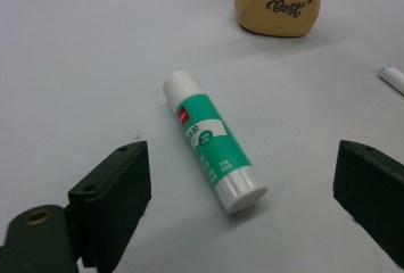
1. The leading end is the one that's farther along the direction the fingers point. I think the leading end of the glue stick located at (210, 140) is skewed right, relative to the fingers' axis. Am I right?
No.
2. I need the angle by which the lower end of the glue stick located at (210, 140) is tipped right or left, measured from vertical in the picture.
31° right.
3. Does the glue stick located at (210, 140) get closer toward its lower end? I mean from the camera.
Yes.
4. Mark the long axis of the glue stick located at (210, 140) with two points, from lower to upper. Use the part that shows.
(250, 205) and (171, 74)
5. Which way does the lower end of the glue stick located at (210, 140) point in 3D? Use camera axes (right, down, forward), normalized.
[0.43, 0.74, -0.52]
